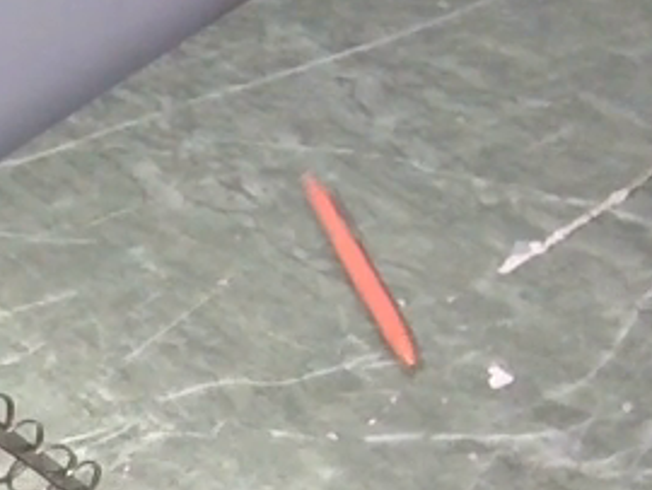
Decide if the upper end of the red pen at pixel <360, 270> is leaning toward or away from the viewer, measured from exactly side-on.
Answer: away
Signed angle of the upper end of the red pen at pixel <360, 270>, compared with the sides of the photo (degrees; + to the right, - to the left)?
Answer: -30
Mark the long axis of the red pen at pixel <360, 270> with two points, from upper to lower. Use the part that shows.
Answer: <305, 174> and <415, 367>
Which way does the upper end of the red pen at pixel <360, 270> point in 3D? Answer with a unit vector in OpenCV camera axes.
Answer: [-0.37, -0.66, 0.65]
